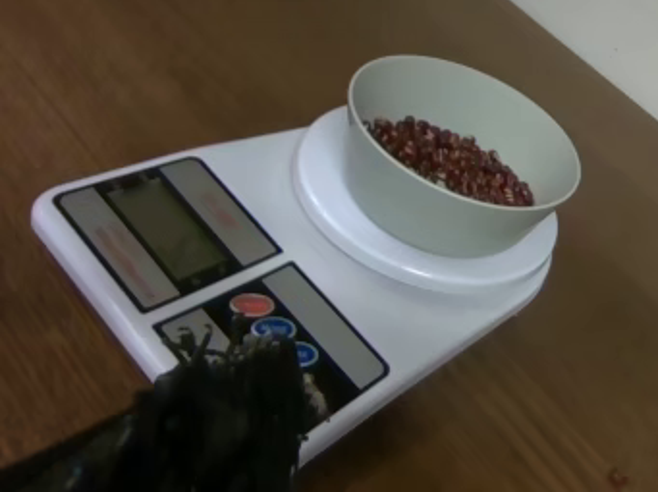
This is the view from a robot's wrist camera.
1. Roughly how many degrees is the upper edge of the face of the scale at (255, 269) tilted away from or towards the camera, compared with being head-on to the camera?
away by 38 deg
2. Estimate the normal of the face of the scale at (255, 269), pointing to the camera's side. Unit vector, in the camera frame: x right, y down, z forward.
x=0.16, y=-0.63, z=-0.76
